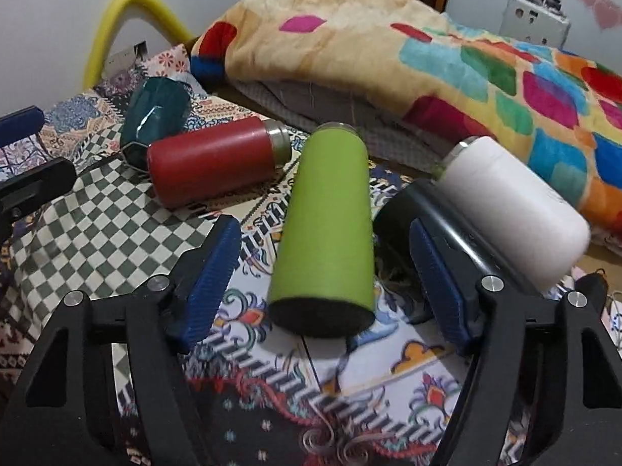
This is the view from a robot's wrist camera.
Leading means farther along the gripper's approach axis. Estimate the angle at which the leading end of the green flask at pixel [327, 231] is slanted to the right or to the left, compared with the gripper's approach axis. 5° to the right
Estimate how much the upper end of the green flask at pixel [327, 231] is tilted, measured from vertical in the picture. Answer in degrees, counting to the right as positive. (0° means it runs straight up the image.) 6
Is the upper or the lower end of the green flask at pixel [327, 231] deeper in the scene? the upper end
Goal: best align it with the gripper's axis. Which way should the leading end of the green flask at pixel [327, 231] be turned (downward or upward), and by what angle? turn it 22° downward
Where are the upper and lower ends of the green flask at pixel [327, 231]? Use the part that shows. [338, 123] and [316, 338]
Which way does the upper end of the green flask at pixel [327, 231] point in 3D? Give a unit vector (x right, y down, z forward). x=0.12, y=-0.79, z=0.60
